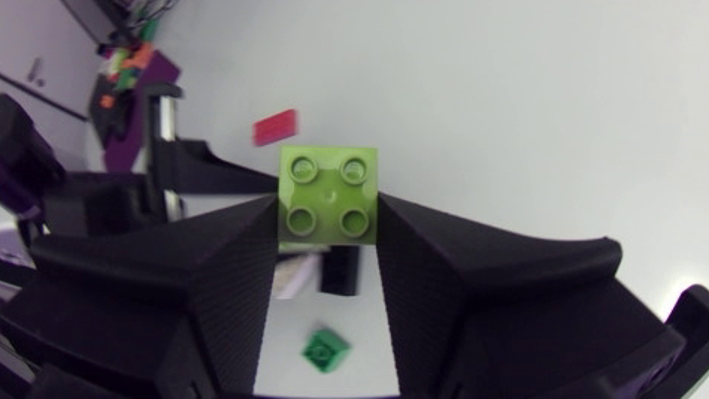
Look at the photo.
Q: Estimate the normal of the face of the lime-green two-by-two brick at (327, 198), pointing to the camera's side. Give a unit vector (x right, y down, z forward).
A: (0.03, 0.04, -1.00)
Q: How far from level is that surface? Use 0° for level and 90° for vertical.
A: 35 deg
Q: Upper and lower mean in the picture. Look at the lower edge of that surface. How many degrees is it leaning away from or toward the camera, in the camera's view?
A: 2 deg away from the camera
